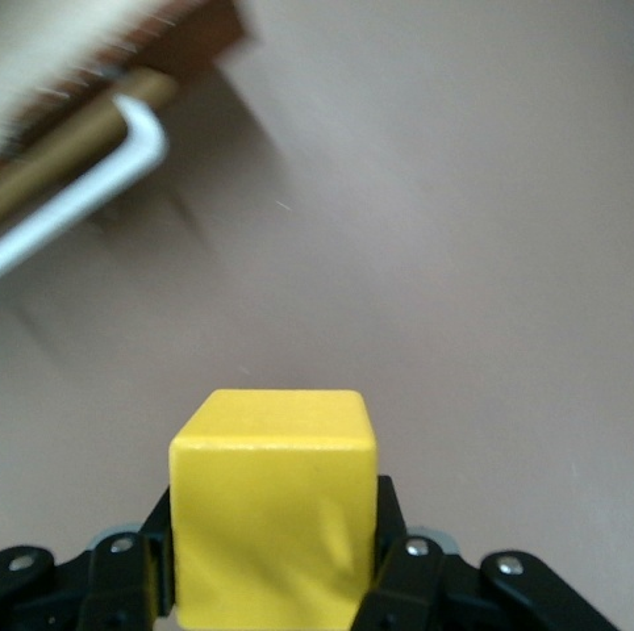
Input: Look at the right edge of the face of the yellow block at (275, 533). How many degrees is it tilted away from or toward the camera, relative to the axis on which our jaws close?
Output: toward by 3°
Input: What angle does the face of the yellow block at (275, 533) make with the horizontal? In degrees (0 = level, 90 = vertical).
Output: 2°
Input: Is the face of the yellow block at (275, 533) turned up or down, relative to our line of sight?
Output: down
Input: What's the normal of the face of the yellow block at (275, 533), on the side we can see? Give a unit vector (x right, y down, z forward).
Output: (-0.05, 0.08, -1.00)
